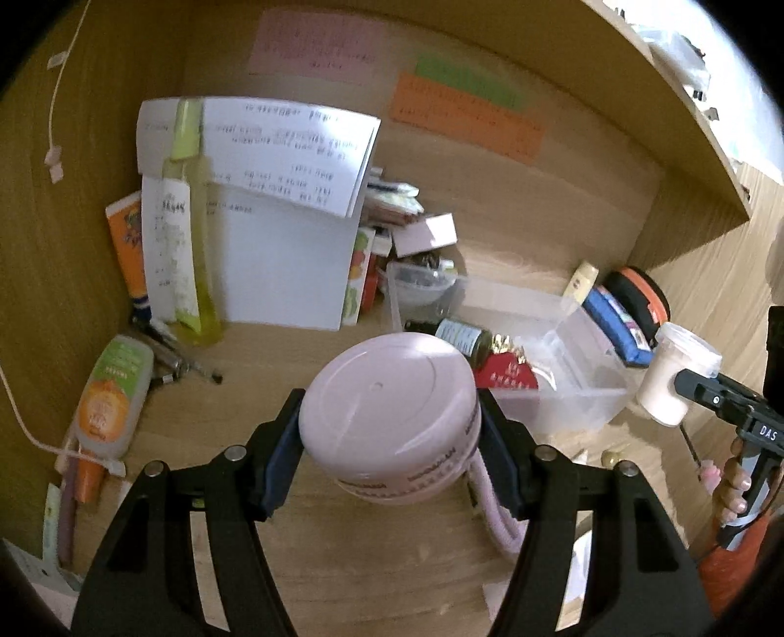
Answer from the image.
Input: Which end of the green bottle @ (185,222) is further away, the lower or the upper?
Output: The lower end.
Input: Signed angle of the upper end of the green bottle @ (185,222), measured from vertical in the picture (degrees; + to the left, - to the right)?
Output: 3
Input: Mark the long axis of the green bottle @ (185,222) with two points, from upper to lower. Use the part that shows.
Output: (191,98) and (202,345)
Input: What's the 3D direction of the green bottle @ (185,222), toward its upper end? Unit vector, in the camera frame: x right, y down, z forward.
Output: (0.21, -0.81, -0.55)
